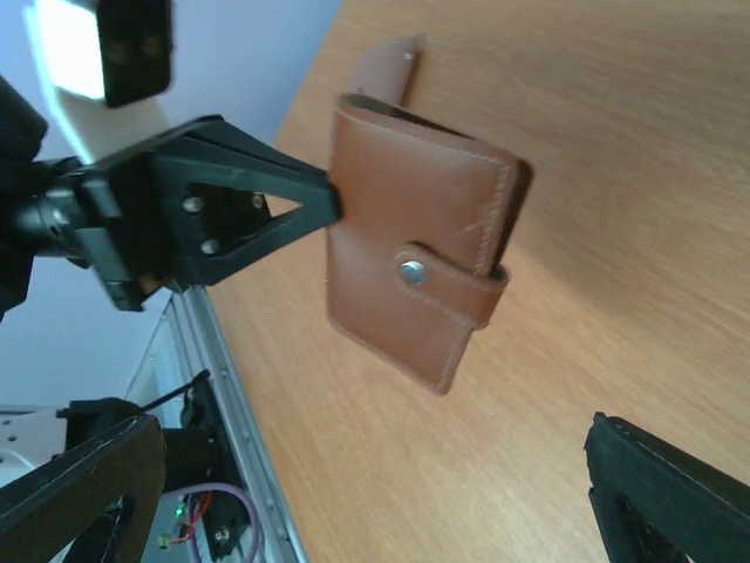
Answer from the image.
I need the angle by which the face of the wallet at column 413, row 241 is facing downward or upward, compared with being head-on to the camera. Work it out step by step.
Normal (right, down, forward): x=-0.63, y=0.35, z=-0.70
Result: Downward by 21 degrees
